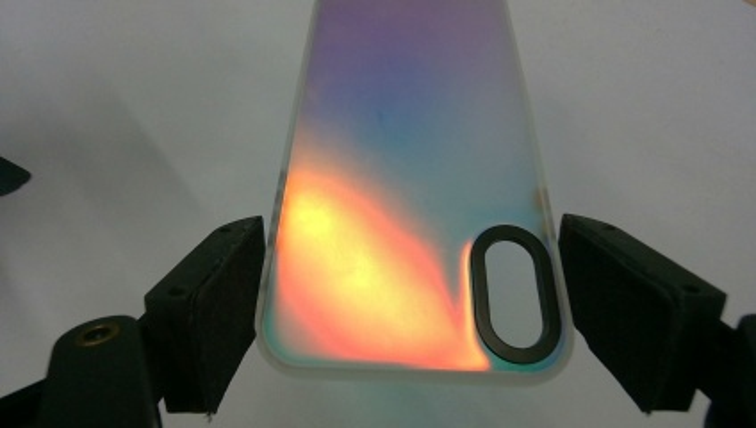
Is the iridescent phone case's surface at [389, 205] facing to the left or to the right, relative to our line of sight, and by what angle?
right by 1 degree

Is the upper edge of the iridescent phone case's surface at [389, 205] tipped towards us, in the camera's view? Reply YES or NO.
NO

